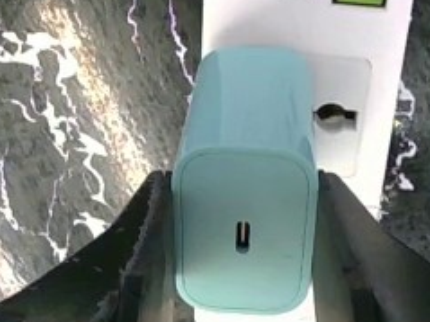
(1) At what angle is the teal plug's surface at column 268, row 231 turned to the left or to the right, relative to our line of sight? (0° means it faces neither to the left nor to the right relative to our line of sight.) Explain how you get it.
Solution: Normal (right, down, forward): x=-0.10, y=0.45, z=-0.89
Result: Left by 2°
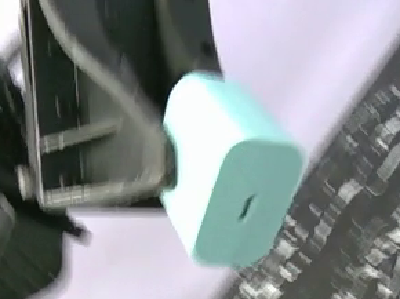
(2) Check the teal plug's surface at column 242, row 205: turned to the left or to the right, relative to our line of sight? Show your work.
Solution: Normal (right, down, forward): x=0.27, y=0.45, z=-0.85
Result: Right
